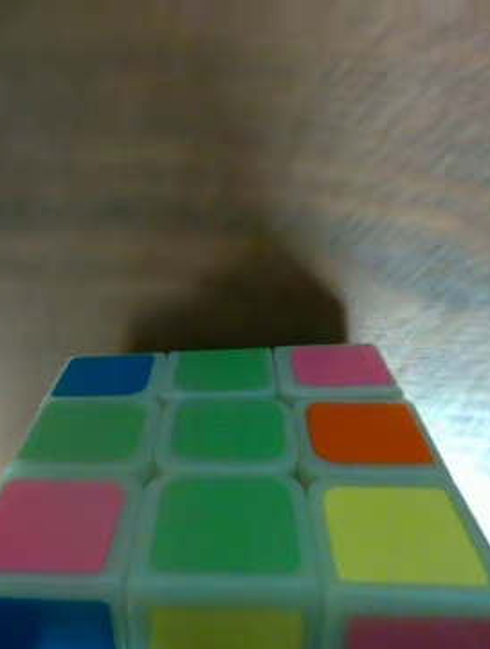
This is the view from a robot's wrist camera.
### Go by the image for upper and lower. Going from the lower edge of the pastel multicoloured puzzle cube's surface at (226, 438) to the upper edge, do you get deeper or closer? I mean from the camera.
Deeper

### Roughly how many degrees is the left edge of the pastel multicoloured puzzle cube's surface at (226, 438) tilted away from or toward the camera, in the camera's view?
Away by 5 degrees

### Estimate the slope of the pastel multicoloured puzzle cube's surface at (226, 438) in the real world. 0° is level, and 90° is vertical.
78 degrees

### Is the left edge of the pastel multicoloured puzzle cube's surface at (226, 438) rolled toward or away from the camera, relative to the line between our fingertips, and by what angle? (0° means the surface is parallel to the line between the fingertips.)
Away by 4 degrees

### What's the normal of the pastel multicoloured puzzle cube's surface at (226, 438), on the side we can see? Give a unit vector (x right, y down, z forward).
(-0.04, -0.91, -0.42)

